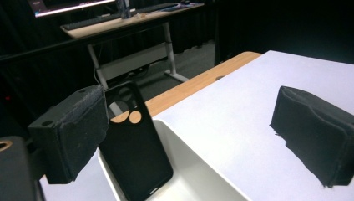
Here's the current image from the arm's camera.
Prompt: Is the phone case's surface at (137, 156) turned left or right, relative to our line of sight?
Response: right

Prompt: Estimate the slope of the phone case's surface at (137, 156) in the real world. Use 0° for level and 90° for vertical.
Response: 70°

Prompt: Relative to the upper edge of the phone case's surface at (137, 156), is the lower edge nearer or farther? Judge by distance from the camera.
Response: farther

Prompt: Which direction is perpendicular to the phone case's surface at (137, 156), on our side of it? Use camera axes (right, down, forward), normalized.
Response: x=0.50, y=0.08, z=-0.86

